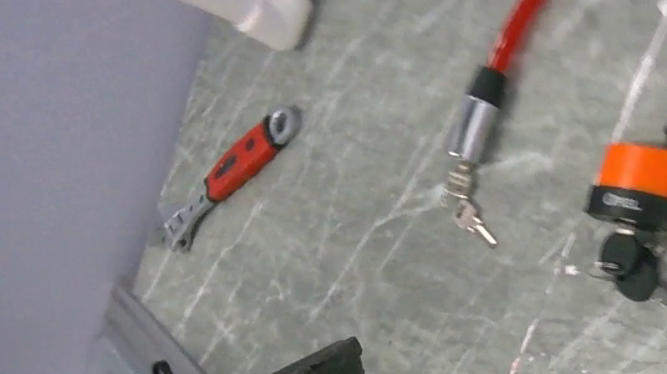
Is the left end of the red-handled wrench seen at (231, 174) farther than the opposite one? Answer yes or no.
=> yes
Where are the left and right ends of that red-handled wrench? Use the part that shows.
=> (162, 243) and (296, 109)
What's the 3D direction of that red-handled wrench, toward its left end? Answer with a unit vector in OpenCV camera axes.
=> [-0.59, 0.53, 0.61]
